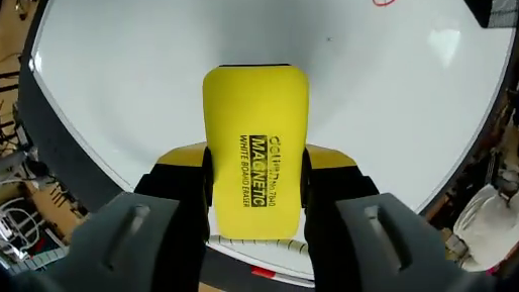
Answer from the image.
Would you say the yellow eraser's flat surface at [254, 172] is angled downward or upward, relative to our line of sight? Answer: down
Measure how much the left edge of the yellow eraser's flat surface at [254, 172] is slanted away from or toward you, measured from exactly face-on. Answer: toward by 1°
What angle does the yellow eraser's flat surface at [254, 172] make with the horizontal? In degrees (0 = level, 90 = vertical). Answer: 7°
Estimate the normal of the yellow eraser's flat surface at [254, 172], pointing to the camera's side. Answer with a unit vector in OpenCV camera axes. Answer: [0.04, 0.36, -0.93]
